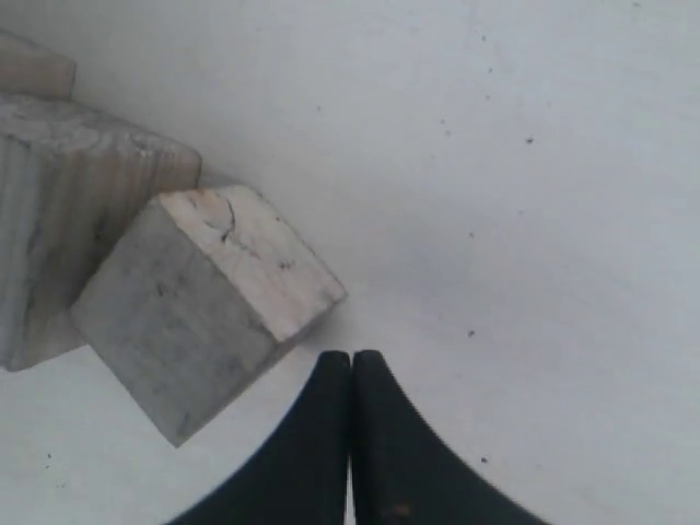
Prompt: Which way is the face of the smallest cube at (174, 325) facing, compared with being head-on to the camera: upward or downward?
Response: Downward

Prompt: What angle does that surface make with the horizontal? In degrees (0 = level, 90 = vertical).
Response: 1 deg

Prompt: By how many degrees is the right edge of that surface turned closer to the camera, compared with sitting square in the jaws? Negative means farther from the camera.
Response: 21

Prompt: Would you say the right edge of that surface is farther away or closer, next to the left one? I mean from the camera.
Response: Closer

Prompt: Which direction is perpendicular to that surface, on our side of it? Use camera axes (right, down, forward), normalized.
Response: x=-0.34, y=0.19, z=-0.92

